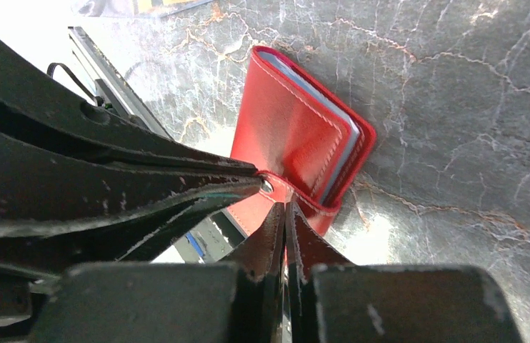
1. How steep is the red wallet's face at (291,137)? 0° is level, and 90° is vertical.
1 deg.
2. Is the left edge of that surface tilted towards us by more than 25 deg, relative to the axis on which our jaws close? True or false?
False.
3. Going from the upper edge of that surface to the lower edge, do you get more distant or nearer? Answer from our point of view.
More distant.
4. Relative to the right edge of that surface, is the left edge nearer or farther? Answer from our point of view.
Farther.
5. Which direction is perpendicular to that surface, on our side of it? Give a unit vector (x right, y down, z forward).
x=-0.78, y=0.25, z=-0.57
